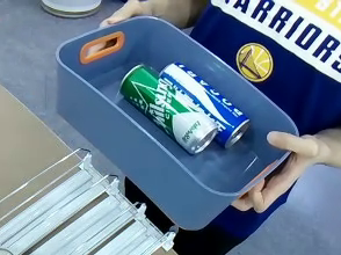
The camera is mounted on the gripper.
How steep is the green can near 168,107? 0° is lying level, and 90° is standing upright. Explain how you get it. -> Ends: right 209,142; left 126,74
Axis, left to right (right, down, forward): (0.72, 0.63, -0.30)
Up: (0.26, -0.66, -0.70)
Result: 1 deg.
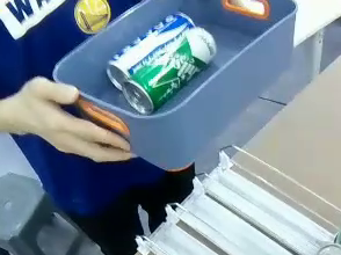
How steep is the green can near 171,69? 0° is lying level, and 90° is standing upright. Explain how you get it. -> Ends: right 212,35; left 131,105
Axis, left to right (right, down, forward): (0.66, -0.66, 0.37)
Up: (-0.18, -0.66, -0.73)
Result: 3 deg.
